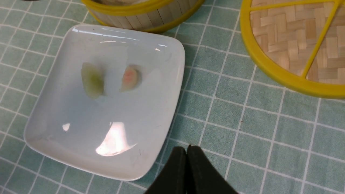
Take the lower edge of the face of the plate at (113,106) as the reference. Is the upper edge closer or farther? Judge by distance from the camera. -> farther
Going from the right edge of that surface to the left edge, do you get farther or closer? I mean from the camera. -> farther
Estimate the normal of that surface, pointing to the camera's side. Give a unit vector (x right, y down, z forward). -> [-0.24, -0.29, -0.93]
